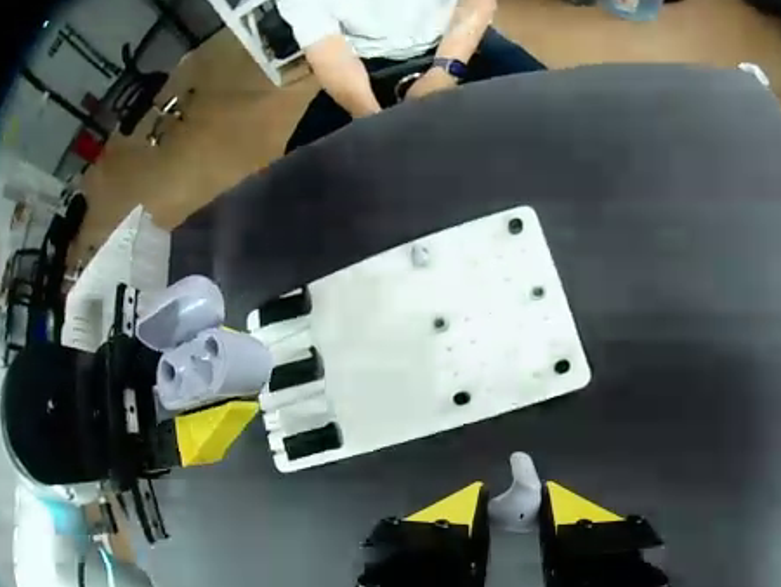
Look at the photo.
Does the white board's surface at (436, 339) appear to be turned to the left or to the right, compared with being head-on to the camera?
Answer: To the left.
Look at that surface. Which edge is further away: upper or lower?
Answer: The upper edge.
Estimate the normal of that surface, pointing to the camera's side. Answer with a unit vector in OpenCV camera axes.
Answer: (-0.36, -0.26, -0.90)
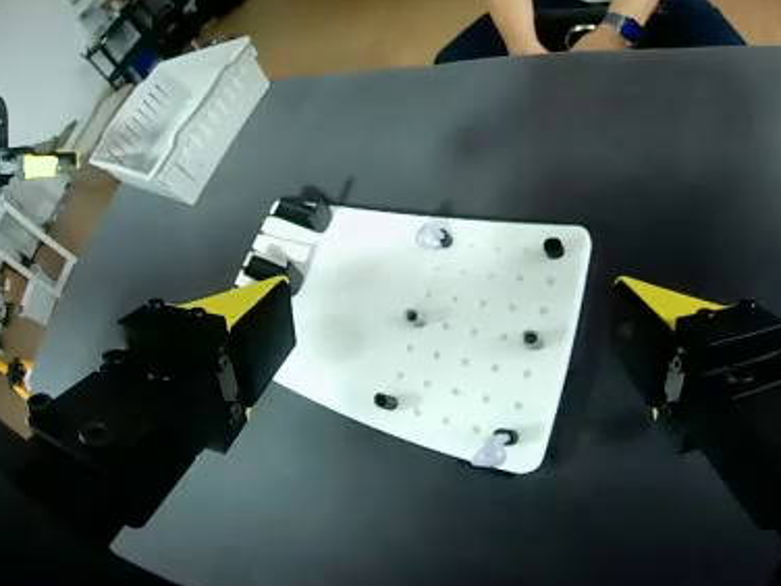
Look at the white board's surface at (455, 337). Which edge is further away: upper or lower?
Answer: The upper edge.
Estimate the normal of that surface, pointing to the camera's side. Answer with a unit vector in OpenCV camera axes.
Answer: (-0.48, -0.37, -0.79)
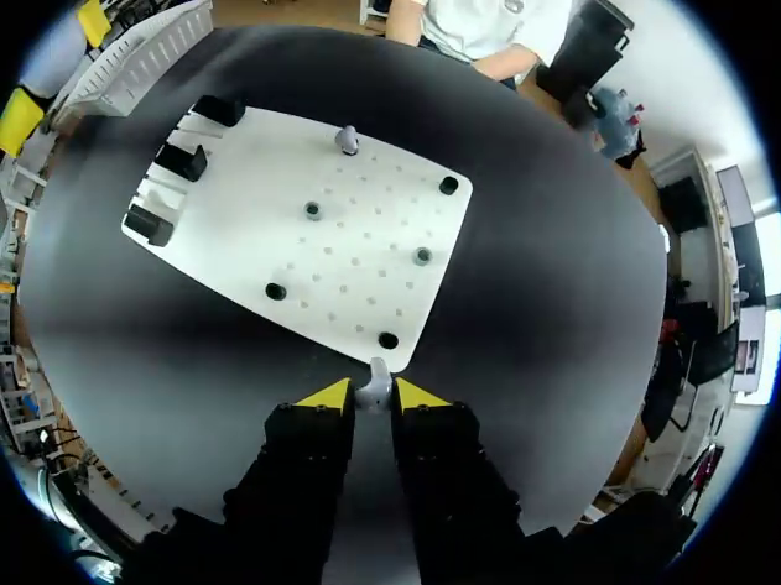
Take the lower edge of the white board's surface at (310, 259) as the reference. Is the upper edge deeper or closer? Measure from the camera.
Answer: Deeper.
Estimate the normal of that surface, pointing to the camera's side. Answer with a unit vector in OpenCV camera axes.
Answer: (0.13, -0.08, -0.99)
